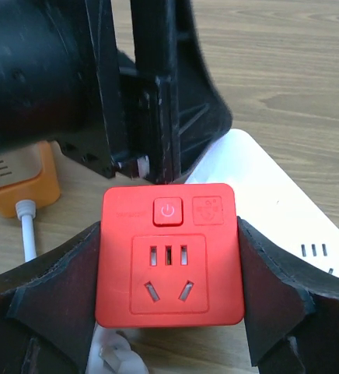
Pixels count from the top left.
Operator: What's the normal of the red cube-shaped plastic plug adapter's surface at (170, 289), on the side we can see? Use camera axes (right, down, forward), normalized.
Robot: [-0.04, -0.33, -0.94]
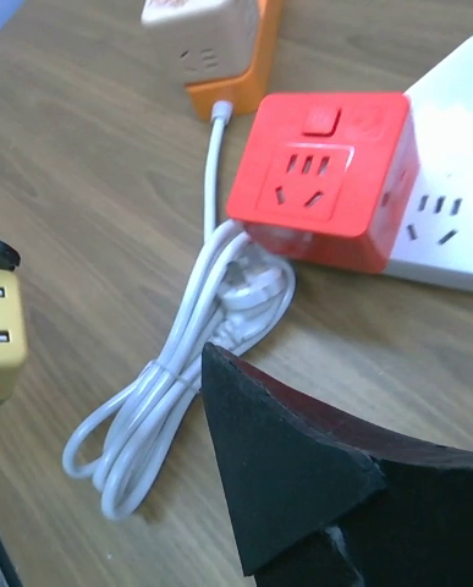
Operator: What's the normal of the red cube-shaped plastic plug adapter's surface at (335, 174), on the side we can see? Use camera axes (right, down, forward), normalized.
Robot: [-0.35, -0.19, -0.92]
